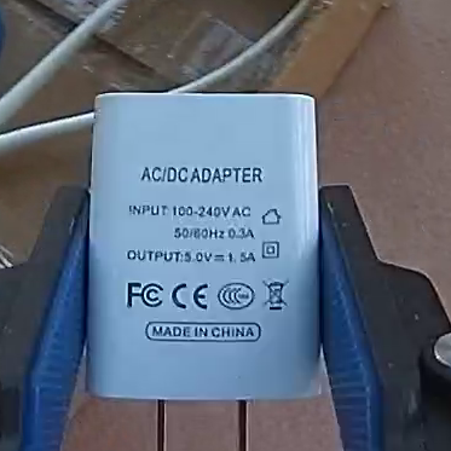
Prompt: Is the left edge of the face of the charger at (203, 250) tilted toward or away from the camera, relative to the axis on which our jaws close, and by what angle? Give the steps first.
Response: Normal (right, down, forward): [0.04, -0.07, -1.00]
Line between the fingertips: [1.00, 0.00, 0.03]
Result: 0°

